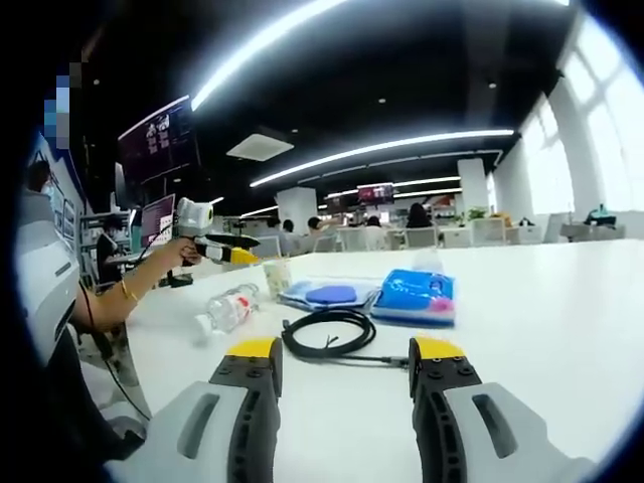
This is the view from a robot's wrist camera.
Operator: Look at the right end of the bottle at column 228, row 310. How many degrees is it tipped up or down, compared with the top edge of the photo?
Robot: Up by 37°.
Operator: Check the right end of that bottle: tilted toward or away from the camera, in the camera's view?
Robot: Away from the camera.
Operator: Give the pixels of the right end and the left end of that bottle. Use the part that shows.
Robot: column 258, row 288 and column 199, row 332
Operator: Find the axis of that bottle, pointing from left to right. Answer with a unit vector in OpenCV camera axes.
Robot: (0.29, -0.21, 0.93)
